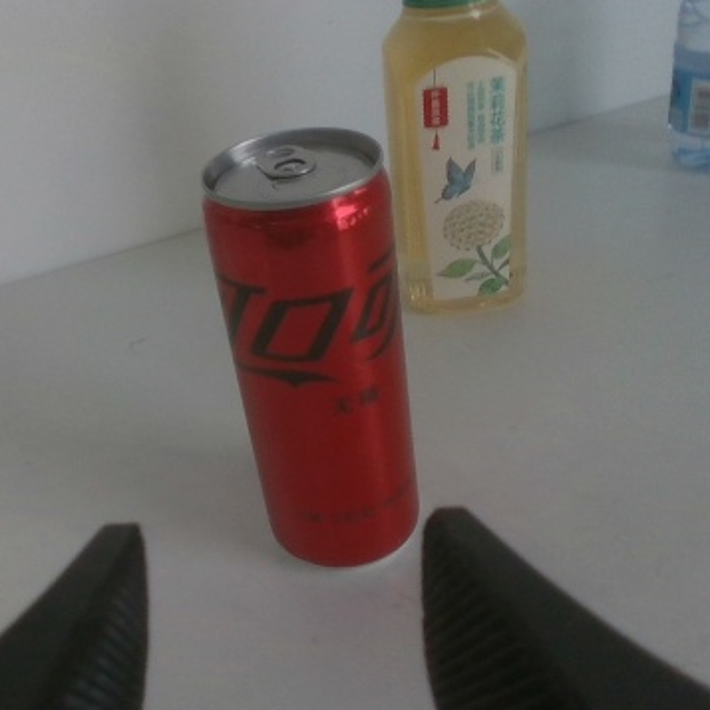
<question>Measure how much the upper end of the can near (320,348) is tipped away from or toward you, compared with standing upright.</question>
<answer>6° toward</answer>
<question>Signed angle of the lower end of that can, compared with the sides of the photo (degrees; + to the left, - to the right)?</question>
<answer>-8</answer>
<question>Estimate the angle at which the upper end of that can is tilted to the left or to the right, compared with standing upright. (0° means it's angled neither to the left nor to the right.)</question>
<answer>1° right</answer>
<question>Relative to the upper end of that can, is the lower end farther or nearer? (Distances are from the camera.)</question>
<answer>farther</answer>
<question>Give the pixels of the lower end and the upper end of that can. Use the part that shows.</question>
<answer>(349,567) and (290,129)</answer>
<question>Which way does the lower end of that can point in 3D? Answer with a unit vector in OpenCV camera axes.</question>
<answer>(0.08, 0.79, 0.61)</answer>
